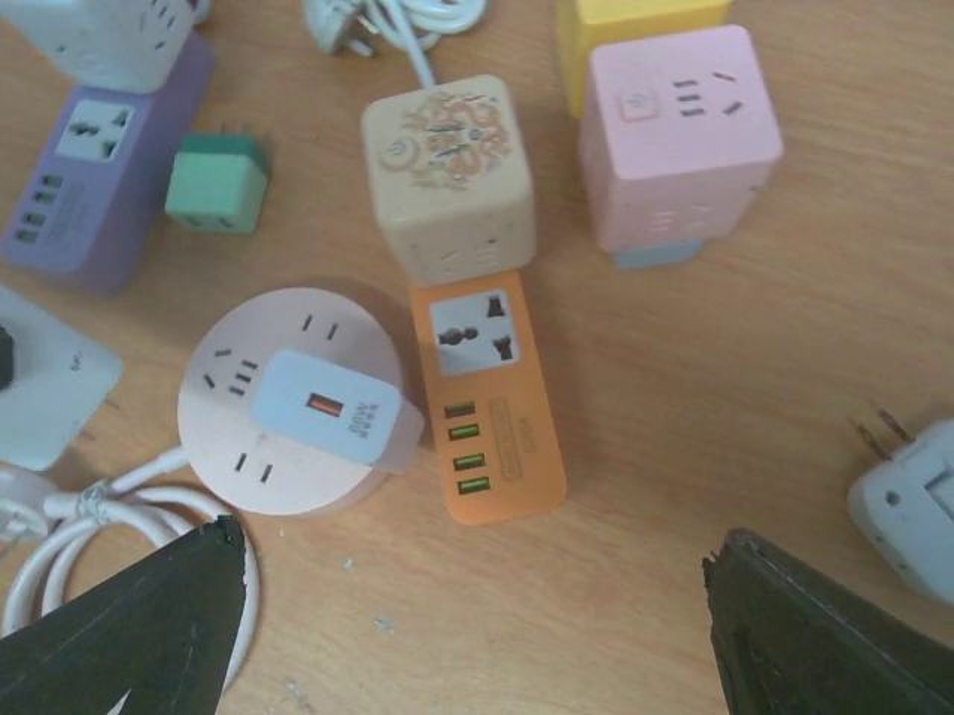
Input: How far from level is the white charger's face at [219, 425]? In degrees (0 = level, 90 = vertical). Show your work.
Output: Normal (right, down, forward): [-0.08, -0.27, -0.96]
Up: [-0.08, -0.27, -0.96]
Result: 0°
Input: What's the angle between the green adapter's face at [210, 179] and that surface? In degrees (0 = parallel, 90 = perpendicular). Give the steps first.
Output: Normal (right, down, forward): [-0.07, -0.24, -0.97]
Other normal: [-0.08, -0.27, -0.96]
Result: 2°
